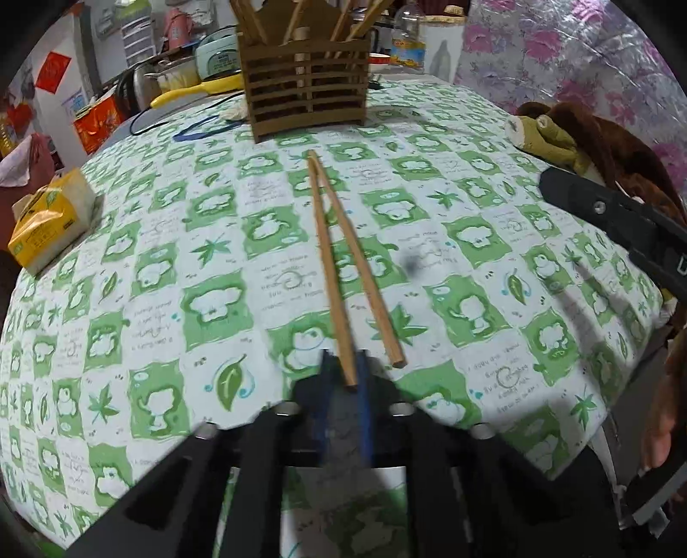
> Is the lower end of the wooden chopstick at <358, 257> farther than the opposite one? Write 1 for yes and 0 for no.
0
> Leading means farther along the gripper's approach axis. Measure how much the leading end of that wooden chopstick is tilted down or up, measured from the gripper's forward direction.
41 degrees up.
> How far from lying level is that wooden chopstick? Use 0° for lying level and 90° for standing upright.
1 degree.
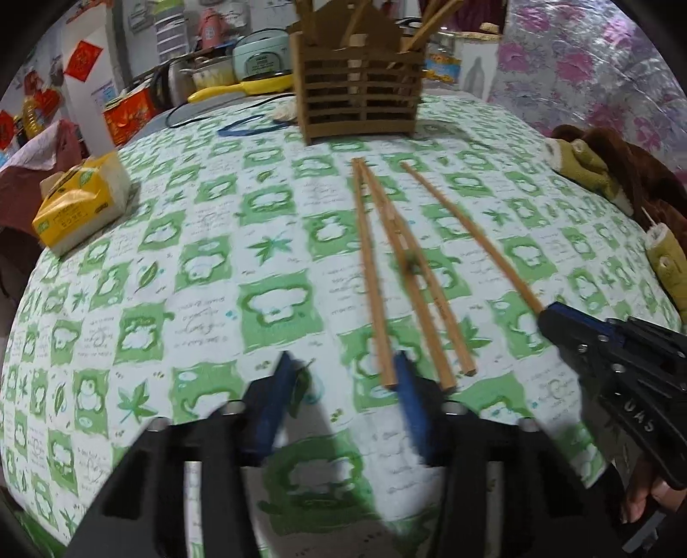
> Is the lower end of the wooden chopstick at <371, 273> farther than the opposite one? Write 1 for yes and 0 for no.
0
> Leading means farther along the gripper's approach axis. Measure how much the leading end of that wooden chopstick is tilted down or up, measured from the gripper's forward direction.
40 degrees up.
